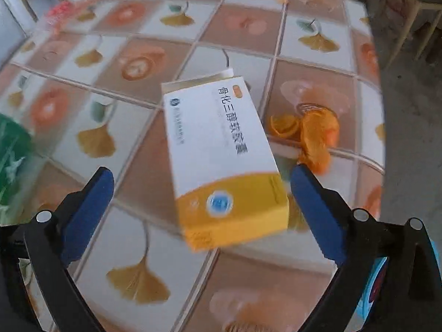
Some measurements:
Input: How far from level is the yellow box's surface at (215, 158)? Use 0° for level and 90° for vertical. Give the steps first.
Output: Normal (right, down, forward): x=-0.06, y=-0.34, z=-0.94
Up: x=-0.05, y=-0.34, z=-0.94
Result: 1 deg
